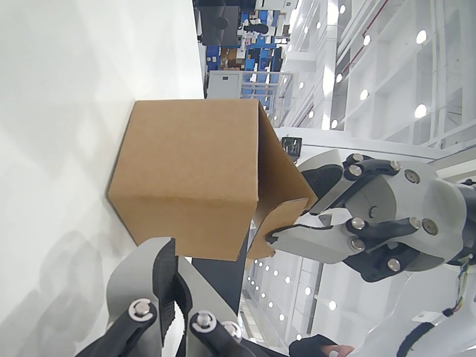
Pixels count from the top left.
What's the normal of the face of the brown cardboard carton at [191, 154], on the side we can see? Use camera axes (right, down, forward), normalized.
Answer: x=0.13, y=-0.64, z=-0.76
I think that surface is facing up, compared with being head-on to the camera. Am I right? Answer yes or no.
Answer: Yes.
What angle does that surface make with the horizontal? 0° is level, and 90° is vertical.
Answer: 90°.
